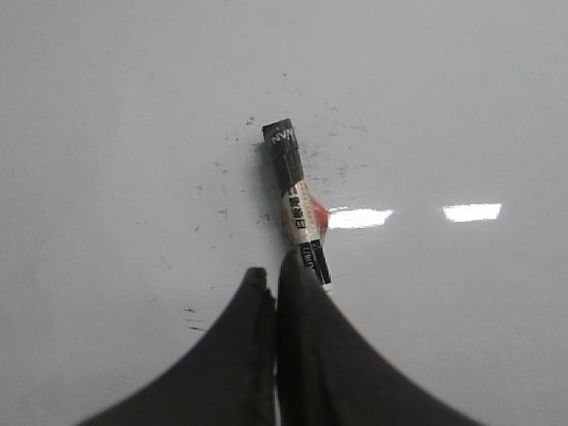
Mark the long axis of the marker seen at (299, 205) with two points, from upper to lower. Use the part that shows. (275, 122) and (323, 289)
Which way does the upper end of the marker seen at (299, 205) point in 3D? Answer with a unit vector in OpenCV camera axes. [-0.27, -0.96, -0.01]
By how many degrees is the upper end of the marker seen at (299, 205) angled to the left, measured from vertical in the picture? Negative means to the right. 16
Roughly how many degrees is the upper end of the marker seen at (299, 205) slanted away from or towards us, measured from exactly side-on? 0 degrees
